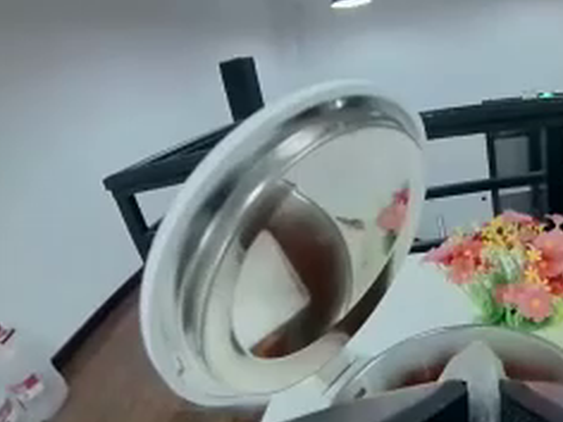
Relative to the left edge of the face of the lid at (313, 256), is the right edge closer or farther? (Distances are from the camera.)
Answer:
farther
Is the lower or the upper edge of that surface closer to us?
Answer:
upper
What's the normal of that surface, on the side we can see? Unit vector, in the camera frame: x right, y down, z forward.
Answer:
x=0.56, y=0.44, z=-0.70
